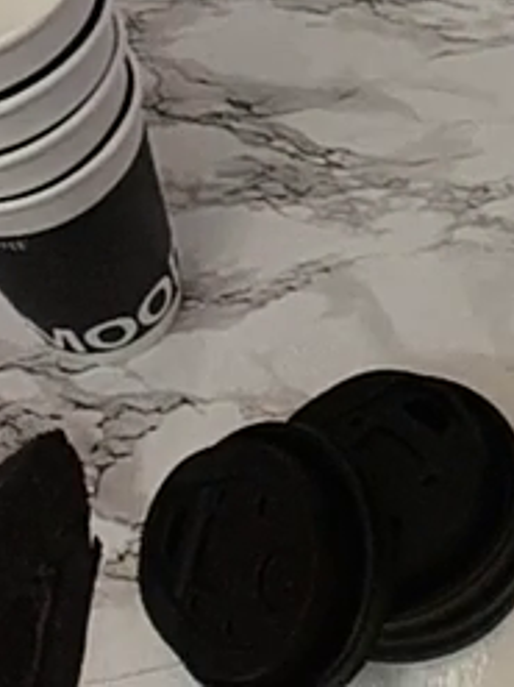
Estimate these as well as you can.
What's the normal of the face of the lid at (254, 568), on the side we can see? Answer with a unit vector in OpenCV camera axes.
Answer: (-0.67, -0.30, -0.67)
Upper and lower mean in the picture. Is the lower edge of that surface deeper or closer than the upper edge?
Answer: closer
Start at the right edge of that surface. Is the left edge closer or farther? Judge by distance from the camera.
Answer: farther
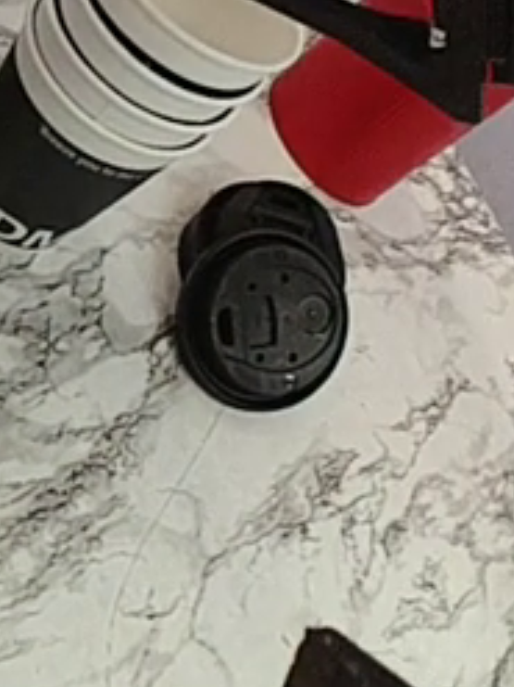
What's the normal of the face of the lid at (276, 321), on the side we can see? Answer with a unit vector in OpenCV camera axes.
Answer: (0.40, -0.03, -0.91)
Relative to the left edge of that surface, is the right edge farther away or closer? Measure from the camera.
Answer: farther away
